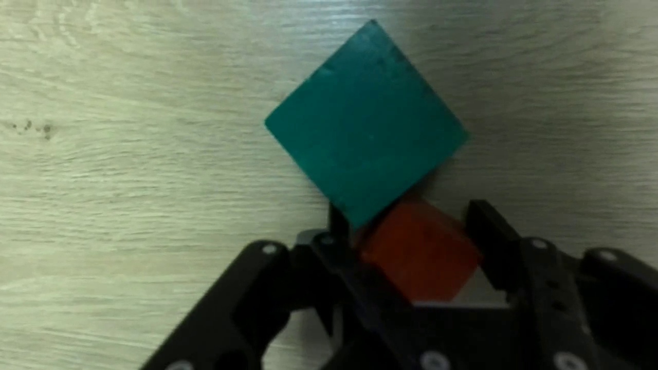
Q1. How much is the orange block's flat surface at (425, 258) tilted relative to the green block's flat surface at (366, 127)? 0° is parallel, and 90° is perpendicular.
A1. 10°

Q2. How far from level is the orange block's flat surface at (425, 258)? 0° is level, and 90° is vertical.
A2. 11°

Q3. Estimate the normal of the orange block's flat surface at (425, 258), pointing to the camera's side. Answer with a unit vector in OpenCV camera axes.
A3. x=-0.02, y=0.01, z=-1.00

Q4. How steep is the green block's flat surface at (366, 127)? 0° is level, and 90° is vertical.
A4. 1°

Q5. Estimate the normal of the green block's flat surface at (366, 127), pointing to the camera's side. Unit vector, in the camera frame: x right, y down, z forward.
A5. x=-0.10, y=0.16, z=-0.98

